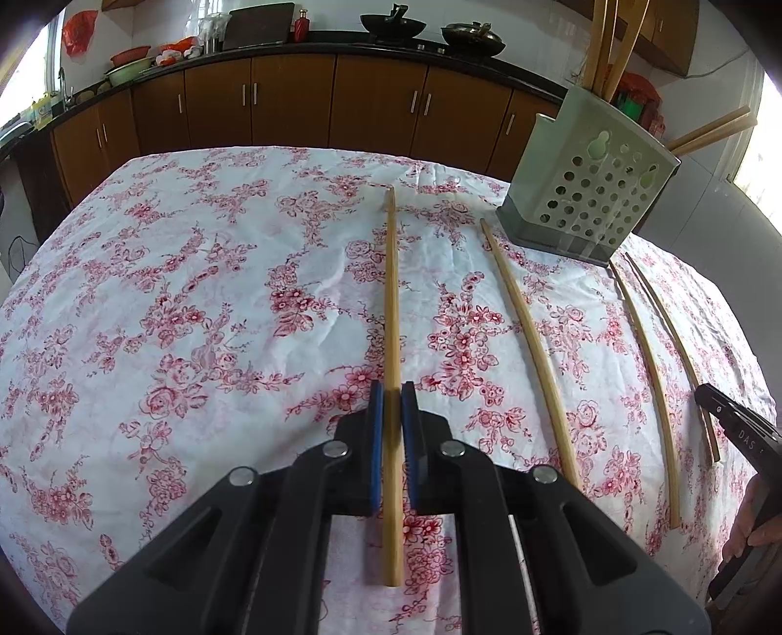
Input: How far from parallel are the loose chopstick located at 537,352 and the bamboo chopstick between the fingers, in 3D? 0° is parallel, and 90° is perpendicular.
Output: 3 degrees.
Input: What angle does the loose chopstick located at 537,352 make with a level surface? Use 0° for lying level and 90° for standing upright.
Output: 0 degrees.
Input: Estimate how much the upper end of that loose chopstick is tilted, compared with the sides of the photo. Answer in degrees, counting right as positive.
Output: -19
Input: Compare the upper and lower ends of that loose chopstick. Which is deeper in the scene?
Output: Upper.
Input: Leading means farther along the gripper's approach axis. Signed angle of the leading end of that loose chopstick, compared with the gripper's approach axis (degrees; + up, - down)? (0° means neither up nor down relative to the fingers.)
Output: 37
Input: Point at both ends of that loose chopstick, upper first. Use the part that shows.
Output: 481,219 and 573,490
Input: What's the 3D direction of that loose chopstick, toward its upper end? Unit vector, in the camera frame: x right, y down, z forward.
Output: x=-0.06, y=-0.79, z=0.61
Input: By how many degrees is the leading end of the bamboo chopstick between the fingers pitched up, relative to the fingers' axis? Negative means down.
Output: 36
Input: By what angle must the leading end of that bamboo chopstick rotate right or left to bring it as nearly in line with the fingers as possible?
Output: 0 degrees.
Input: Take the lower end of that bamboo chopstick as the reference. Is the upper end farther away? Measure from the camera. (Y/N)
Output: Y
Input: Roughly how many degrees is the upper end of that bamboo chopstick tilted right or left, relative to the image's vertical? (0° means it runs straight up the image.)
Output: 0 degrees.
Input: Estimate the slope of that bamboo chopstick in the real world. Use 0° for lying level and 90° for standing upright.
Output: 0 degrees.
